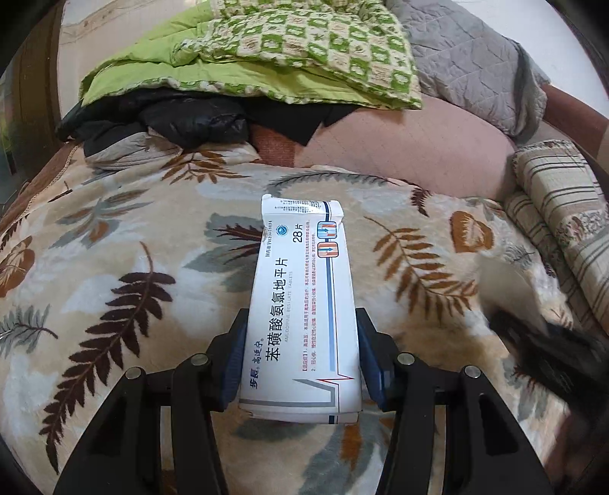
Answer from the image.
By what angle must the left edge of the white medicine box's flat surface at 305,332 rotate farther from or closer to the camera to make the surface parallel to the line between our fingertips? Turn it 3 deg closer to the camera
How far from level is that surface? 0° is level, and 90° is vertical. 12 deg
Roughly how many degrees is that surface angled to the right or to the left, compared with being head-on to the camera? 2 deg left
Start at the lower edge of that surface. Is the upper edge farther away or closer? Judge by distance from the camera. Farther away
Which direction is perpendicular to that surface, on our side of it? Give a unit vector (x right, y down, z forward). [-0.04, -0.65, -0.76]
